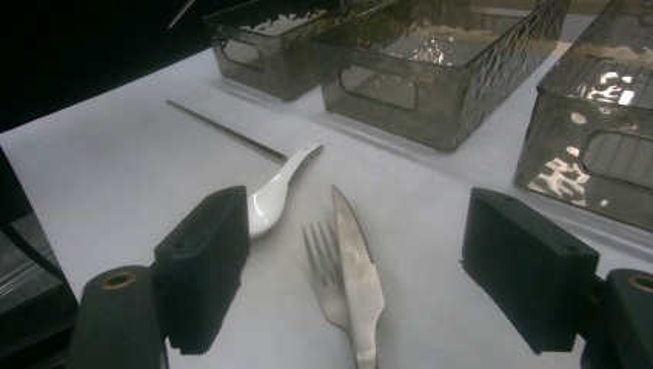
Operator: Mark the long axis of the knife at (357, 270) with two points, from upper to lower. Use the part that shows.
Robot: (340, 185) and (376, 368)
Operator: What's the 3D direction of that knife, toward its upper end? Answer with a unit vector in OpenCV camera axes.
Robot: (-0.10, -0.67, 0.73)
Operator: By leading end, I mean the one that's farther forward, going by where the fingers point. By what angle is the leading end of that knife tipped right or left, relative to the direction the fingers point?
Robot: Left by 6 deg.
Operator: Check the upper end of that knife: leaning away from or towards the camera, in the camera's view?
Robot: Away.
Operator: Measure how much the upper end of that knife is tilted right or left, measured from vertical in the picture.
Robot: Left by 11 deg.
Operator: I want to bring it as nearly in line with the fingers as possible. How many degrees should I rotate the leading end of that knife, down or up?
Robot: Turn it down by 24 deg.
